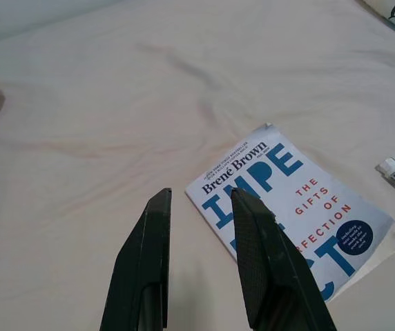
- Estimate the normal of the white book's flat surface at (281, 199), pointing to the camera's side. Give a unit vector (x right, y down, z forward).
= (-0.32, -0.45, -0.84)
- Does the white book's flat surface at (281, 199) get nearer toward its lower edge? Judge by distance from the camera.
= Yes
